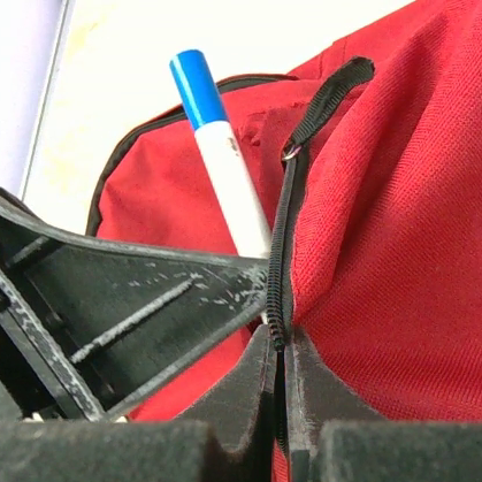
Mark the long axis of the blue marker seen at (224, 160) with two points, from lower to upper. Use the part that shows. (262, 258) and (181, 52)
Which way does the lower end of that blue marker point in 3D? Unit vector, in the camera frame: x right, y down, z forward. x=0.35, y=0.91, z=-0.22
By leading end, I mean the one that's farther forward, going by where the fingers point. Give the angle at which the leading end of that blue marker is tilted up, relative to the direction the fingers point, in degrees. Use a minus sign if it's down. 32
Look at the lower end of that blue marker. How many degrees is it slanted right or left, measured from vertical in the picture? right by 21 degrees
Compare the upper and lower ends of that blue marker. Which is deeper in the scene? the upper end
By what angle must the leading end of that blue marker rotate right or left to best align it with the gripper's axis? turn it right by 25 degrees
